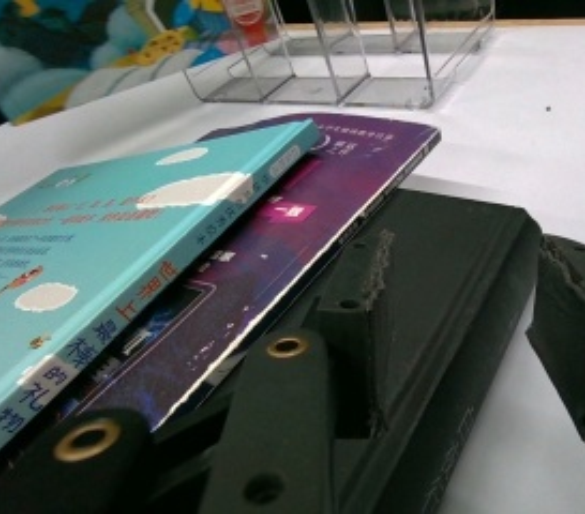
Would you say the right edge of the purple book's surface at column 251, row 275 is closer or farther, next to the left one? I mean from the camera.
closer
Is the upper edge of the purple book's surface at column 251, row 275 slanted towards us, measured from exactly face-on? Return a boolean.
false
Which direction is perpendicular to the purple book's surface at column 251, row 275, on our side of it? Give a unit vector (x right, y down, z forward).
x=-0.34, y=-0.71, z=-0.61
